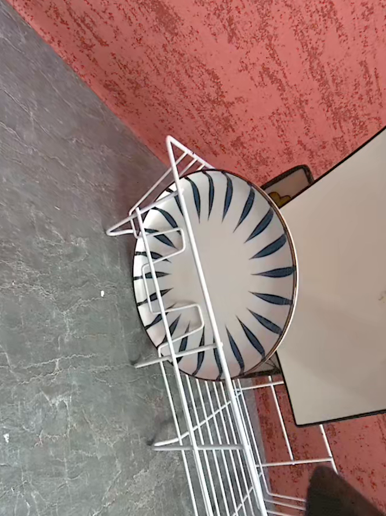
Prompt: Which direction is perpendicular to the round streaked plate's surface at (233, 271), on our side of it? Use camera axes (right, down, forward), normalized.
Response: x=-0.66, y=-0.01, z=-0.76

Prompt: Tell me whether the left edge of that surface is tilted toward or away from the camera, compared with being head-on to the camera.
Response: Away.

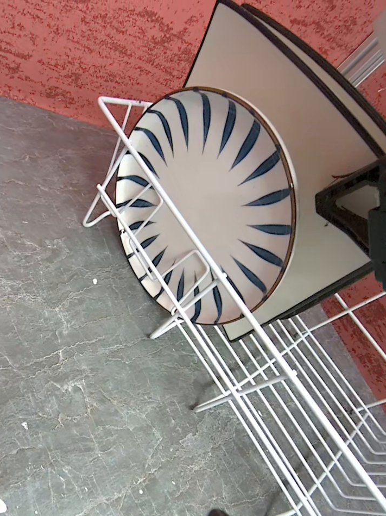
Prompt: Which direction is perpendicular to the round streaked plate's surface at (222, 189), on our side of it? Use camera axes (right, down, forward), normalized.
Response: x=-0.69, y=0.26, z=-0.67

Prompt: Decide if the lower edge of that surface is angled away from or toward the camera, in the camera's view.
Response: Away.

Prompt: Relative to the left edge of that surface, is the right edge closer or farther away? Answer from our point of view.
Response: Closer.

